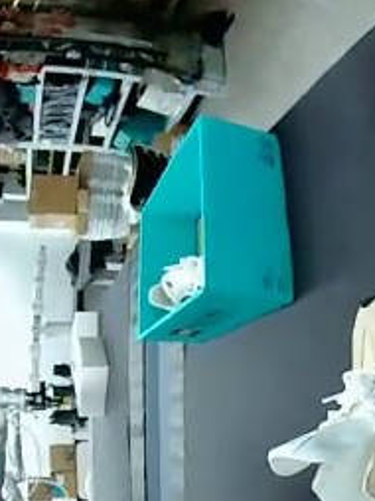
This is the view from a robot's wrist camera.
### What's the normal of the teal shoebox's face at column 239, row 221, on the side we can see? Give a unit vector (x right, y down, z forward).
(0.36, -0.36, -0.86)

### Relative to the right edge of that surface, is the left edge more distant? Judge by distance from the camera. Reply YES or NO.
NO

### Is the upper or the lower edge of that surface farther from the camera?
The upper edge

